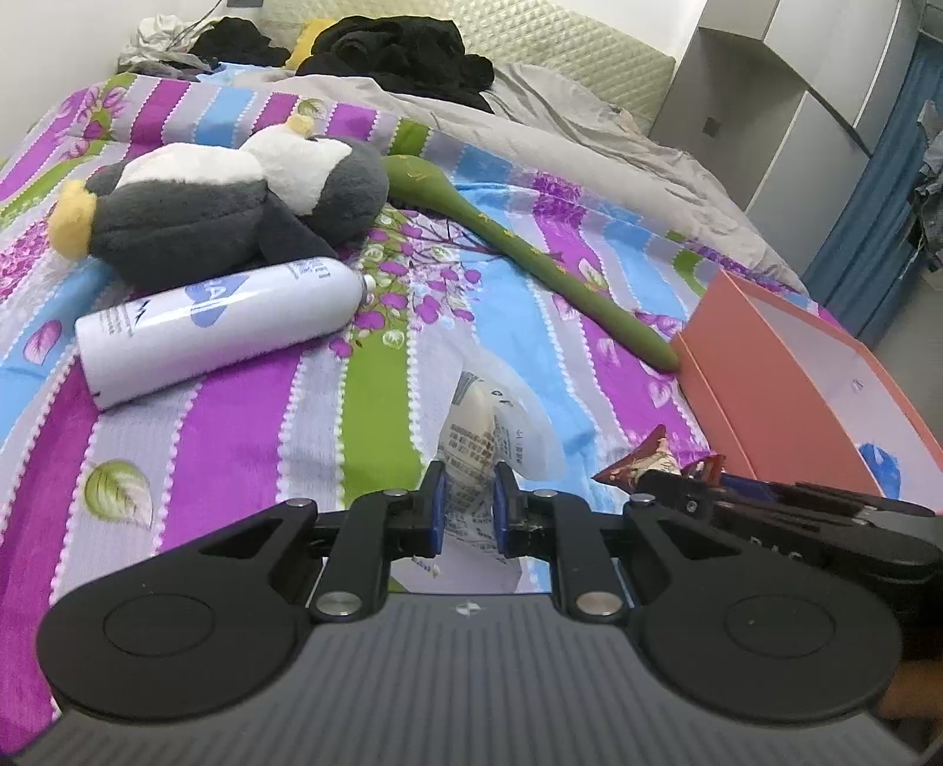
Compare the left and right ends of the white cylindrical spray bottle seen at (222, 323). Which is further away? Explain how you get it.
Ends: right (366, 281); left (84, 374)
Axis, left to right (right, down, forward): x=0.65, y=-0.34, z=0.68
Result: The right end.

